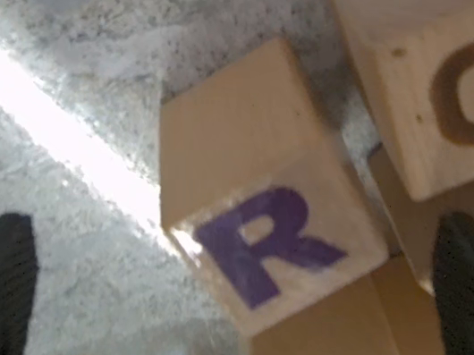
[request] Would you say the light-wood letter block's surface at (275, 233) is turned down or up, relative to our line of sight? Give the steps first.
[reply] Normal (right, down, forward): (0.12, 0.66, -0.74)
Result: Down
